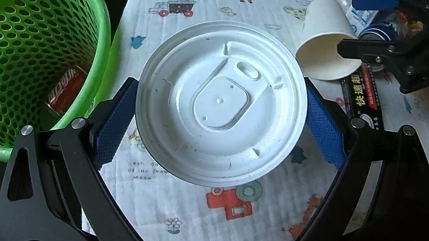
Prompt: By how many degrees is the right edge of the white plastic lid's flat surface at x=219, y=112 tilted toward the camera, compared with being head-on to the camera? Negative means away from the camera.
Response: 5

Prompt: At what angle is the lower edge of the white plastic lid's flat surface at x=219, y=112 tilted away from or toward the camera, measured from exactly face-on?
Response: Toward by 8°

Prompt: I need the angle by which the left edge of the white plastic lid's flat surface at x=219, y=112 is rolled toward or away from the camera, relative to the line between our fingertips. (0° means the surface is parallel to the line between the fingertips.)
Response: Away by 6°

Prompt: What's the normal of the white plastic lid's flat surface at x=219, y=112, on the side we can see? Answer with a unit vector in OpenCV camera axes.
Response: x=-0.11, y=-0.10, z=-0.99

